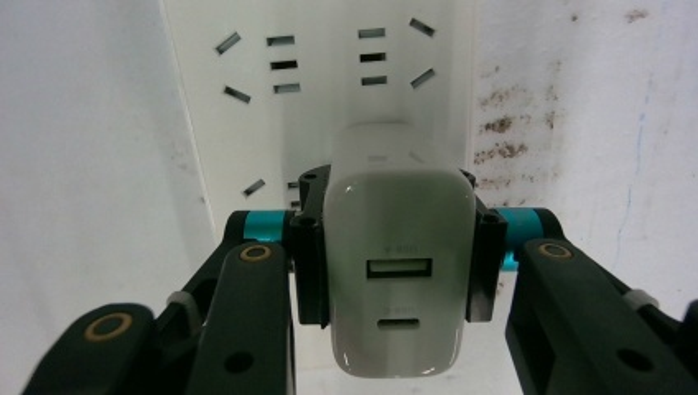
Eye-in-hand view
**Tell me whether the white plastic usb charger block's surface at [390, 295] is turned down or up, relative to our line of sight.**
Down.

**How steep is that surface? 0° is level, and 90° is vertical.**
2°.

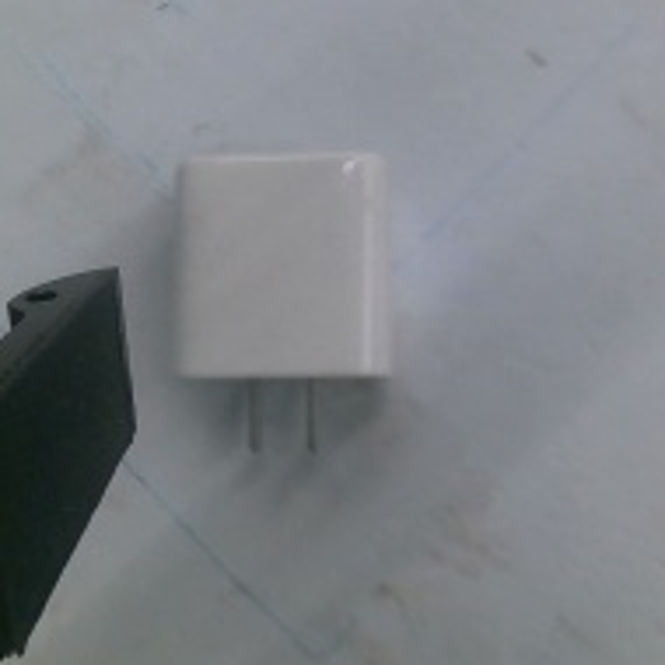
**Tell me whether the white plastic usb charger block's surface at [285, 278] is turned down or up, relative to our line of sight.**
Up.

